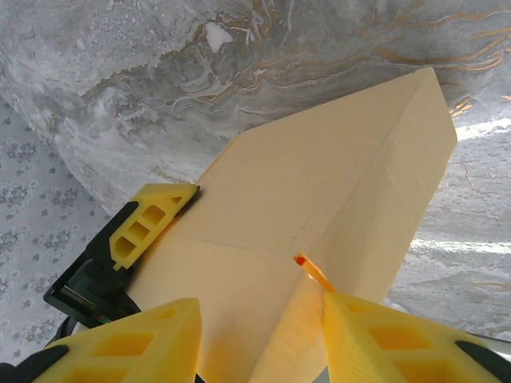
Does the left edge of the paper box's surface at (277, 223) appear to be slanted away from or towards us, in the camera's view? Away
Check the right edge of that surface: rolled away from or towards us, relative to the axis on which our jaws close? Towards
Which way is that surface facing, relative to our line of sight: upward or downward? Up
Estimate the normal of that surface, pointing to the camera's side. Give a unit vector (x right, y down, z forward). x=-0.59, y=-0.69, z=-0.43
